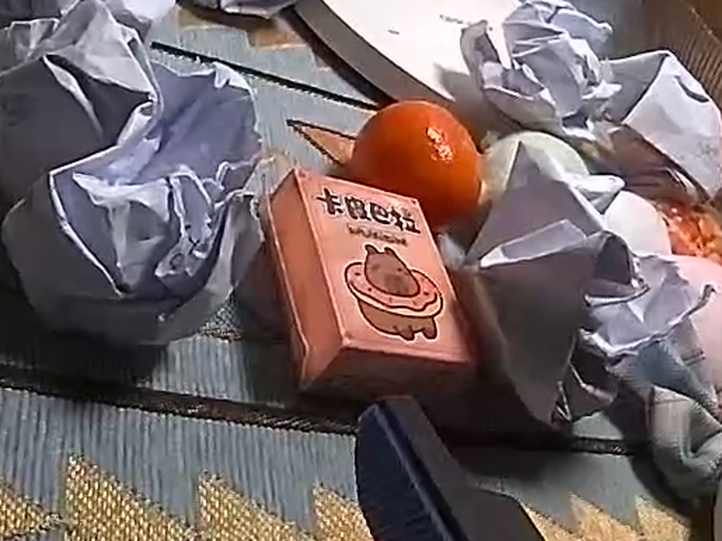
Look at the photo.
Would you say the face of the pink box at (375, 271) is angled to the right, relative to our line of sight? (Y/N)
Y
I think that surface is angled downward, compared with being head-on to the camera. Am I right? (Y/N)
N
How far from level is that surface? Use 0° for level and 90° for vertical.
0°
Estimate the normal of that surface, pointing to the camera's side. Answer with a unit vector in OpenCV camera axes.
(0.51, -0.63, -0.59)
